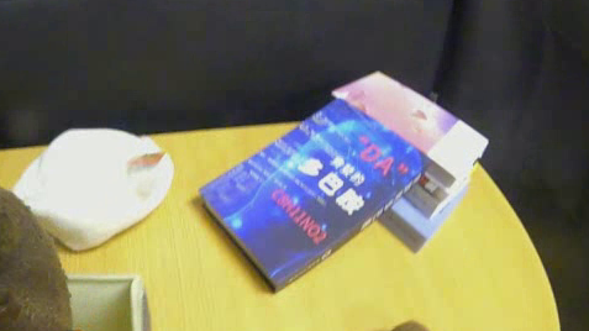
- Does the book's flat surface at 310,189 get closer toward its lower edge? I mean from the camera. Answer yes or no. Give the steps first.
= Normal (right, down, forward): (0.00, -0.62, -0.78)
Result: Yes
